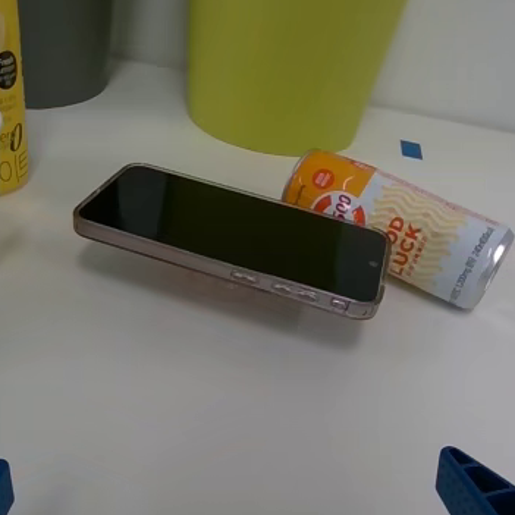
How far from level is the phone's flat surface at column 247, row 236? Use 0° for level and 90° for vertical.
1°.
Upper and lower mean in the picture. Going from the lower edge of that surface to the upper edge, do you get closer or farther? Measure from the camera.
Farther.
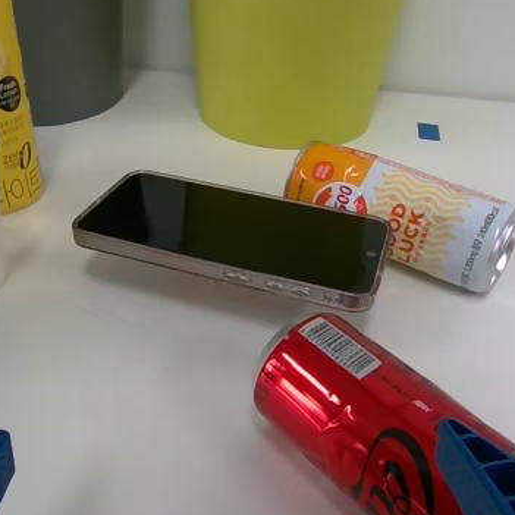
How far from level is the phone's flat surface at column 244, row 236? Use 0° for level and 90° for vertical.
0°.
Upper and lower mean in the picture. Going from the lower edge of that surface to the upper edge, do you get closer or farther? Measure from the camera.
Farther.
